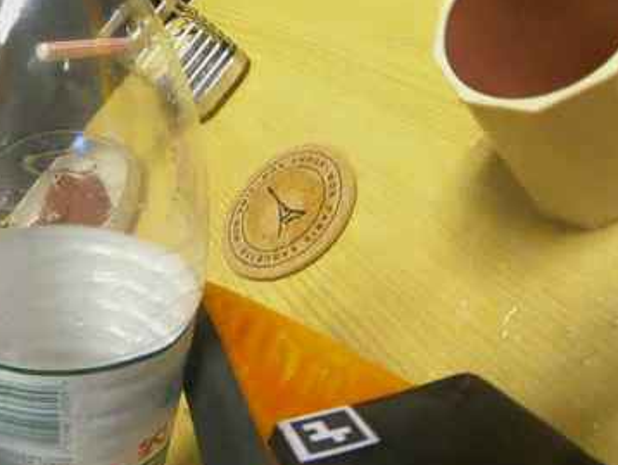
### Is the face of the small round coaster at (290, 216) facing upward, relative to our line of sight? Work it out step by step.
Normal (right, down, forward): [-0.55, -0.46, -0.70]
Result: yep

